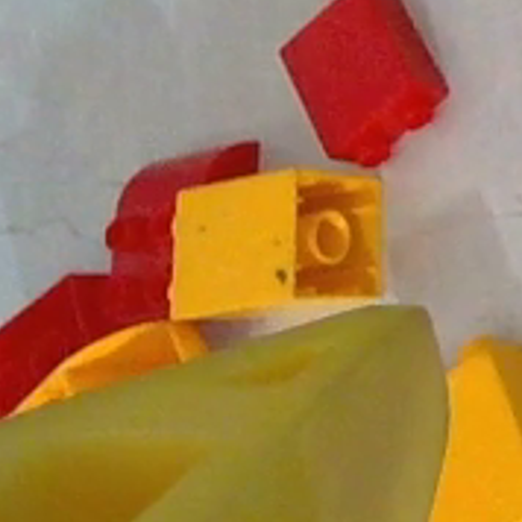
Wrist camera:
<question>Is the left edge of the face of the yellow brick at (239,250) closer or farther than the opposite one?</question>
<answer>farther</answer>
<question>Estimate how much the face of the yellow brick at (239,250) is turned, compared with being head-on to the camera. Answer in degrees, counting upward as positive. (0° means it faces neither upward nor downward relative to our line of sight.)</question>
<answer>6</answer>
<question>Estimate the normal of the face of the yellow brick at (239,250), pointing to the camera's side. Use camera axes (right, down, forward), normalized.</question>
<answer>(-0.71, -0.06, -0.71)</answer>
